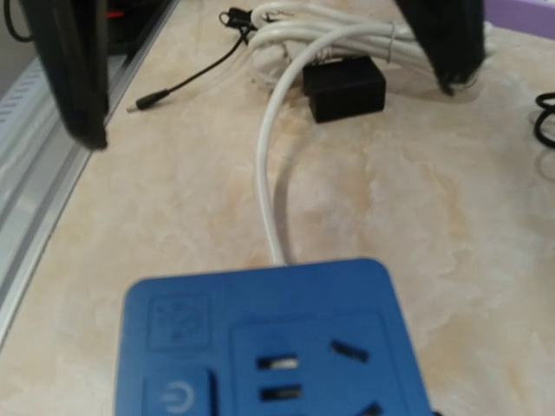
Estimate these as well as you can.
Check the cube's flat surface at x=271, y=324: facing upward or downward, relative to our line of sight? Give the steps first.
Normal (right, down, forward): x=0.01, y=-0.67, z=-0.75
Result: up
